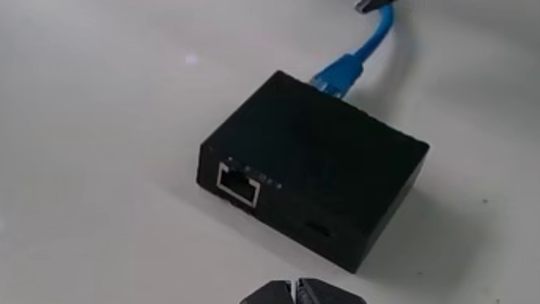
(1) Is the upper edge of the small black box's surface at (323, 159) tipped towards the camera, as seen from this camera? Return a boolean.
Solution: False
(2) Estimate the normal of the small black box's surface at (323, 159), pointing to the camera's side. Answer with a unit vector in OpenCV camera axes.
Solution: (0.11, -0.67, -0.73)
